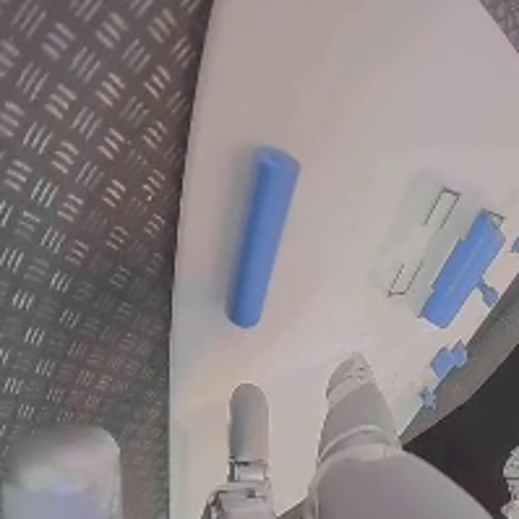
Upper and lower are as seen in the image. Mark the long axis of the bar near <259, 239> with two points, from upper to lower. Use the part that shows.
<280, 150> and <242, 327>
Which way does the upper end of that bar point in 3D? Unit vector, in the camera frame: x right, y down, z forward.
[0.21, -0.83, -0.51]
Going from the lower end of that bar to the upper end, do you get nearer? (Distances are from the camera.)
yep
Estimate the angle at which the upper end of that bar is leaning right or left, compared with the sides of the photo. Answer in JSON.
{"direction": "right", "degrees": 12}
